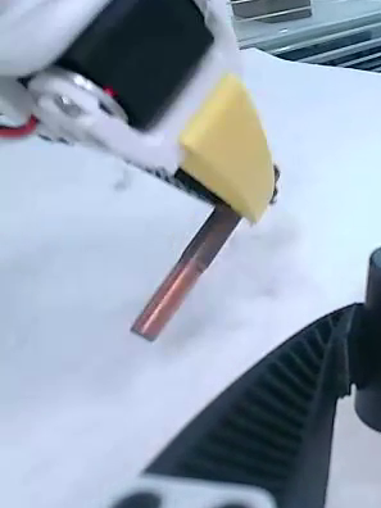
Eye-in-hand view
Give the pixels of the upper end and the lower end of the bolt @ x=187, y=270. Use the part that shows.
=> x=231, y=209 and x=140, y=336
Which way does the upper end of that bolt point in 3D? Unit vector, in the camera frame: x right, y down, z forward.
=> [0.53, -0.81, 0.24]
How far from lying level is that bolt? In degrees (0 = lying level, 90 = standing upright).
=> 27 degrees.
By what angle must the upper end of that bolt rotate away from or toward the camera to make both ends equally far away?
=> Turn it 13 degrees toward the camera.
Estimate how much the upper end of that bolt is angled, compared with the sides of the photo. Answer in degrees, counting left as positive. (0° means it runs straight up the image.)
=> -35
